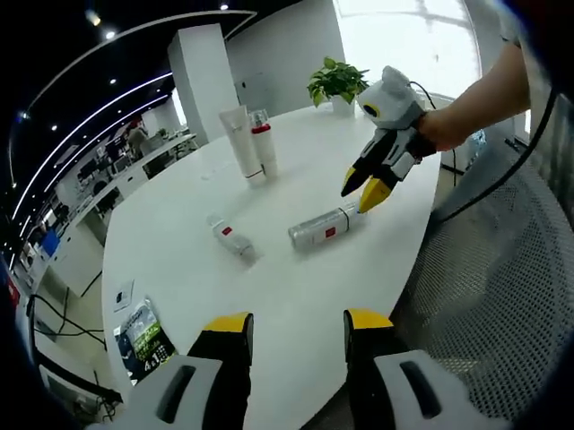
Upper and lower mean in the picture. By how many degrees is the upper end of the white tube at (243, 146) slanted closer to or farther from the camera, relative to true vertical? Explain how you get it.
Ends: upper (231, 108); lower (256, 184)
Axis, lower to upper (right, down, forward): x=-0.22, y=-0.79, z=-0.58
Up: x=-0.21, y=-0.77, z=-0.61
Result: farther by 2 degrees
